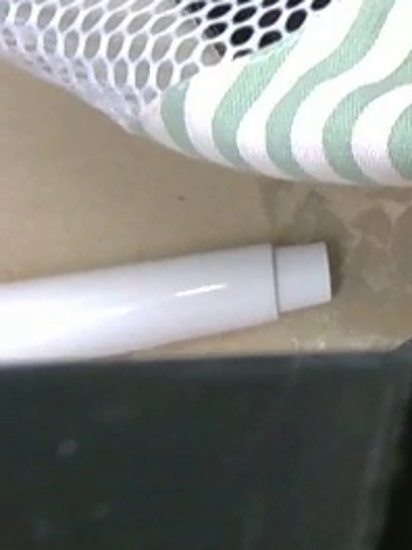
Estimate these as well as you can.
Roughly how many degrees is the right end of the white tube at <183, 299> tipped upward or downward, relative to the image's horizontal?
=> up by 11 deg
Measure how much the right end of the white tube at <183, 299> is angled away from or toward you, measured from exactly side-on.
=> toward by 7 deg
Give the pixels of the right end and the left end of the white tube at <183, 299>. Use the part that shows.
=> <331, 271> and <0, 334>
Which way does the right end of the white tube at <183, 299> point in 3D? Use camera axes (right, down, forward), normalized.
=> x=0.99, y=-0.13, z=-0.10
